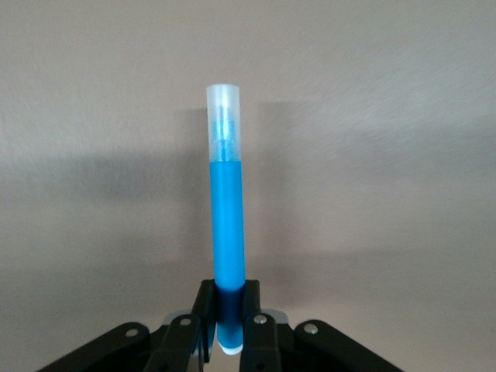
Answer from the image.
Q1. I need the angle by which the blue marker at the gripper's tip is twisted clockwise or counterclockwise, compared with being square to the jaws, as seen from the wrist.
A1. 1° CCW.

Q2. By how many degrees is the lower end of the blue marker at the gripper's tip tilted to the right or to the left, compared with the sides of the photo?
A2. 2° right.

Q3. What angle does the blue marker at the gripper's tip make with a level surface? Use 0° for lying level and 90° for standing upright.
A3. 4°.

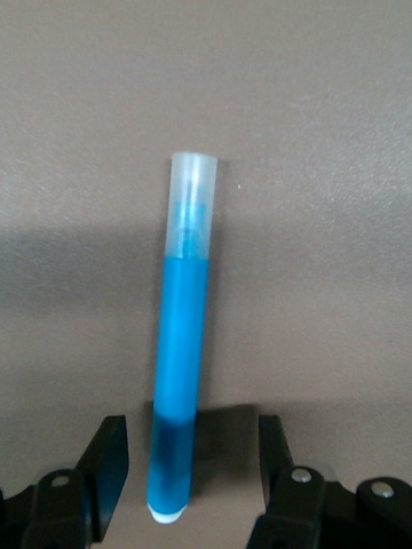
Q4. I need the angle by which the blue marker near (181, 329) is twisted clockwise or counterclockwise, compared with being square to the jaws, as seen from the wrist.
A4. 6° CW.

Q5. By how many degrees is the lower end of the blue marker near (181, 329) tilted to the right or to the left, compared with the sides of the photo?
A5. 5° left.

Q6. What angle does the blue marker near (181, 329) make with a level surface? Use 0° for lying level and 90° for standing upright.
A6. 3°.

